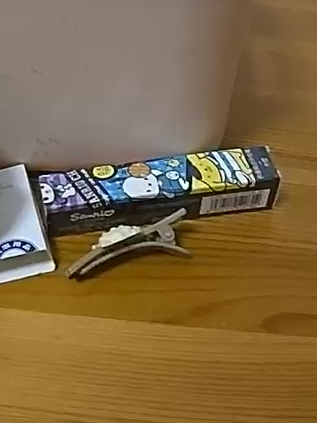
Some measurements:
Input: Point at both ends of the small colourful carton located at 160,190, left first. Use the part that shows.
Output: 41,209 and 279,172
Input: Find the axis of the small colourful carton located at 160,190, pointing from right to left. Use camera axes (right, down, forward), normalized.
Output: (-0.97, 0.16, -0.20)
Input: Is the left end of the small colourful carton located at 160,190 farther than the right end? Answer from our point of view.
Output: no
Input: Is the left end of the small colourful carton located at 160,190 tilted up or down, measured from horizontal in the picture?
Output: down
